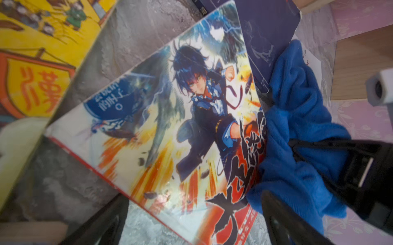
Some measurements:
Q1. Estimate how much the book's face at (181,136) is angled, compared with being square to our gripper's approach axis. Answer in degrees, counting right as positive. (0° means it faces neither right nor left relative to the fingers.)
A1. 35

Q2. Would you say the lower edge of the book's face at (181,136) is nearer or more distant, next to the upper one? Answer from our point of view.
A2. More distant.

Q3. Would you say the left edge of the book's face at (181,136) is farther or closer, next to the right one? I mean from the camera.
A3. Closer.

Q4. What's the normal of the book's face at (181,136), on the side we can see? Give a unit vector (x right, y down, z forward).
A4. x=0.55, y=0.08, z=-0.83

